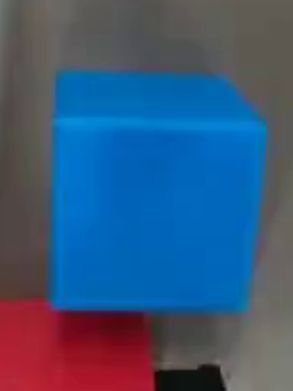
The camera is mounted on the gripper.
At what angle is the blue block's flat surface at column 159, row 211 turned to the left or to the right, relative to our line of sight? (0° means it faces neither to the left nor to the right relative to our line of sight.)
7° to the right
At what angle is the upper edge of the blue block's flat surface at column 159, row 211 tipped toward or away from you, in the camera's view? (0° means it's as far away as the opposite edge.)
23° toward me
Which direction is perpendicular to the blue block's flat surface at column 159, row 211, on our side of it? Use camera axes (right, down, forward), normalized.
[0.10, 0.36, -0.93]
